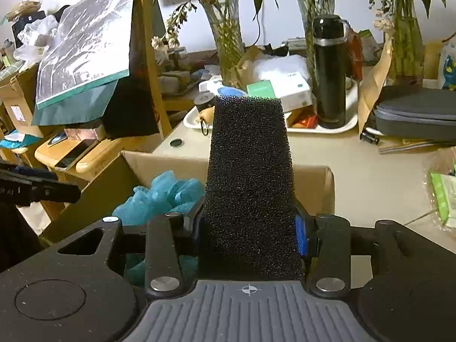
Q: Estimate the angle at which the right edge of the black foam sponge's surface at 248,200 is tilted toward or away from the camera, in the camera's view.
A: 1 degree toward
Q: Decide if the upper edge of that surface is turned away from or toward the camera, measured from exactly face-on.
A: away
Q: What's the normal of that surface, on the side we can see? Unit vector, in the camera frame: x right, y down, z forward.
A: x=-0.07, y=-0.65, z=-0.76
